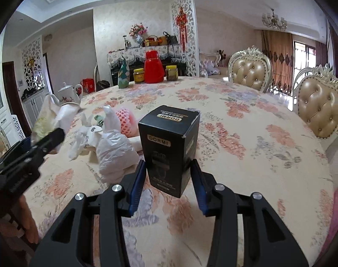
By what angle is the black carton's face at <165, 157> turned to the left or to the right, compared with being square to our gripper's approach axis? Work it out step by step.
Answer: Normal (right, down, forward): x=-0.44, y=0.51, z=-0.74
Fingers: x=0.00, y=-0.27, z=0.96
Result: to the left by 27°
